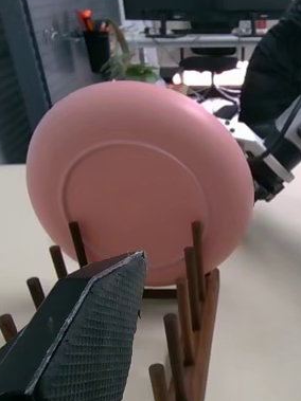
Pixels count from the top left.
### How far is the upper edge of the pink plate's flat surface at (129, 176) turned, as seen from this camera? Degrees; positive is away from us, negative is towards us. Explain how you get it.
Normal (right, down, forward): x=-0.20, y=0.46, z=-0.86
Result: -25

